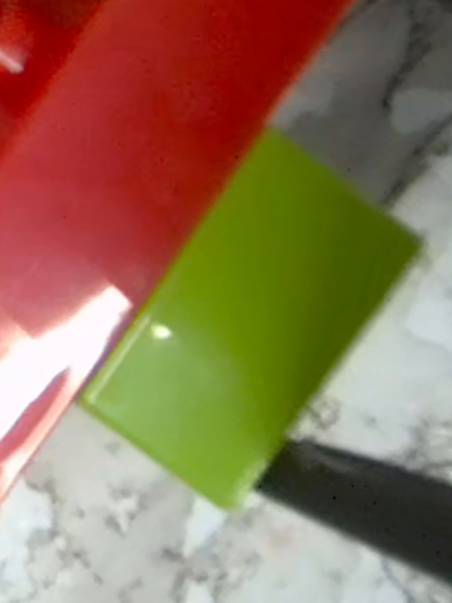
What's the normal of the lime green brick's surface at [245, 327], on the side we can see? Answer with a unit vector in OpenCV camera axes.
(0.55, 0.36, -0.75)
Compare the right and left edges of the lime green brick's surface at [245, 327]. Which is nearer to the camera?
Left.
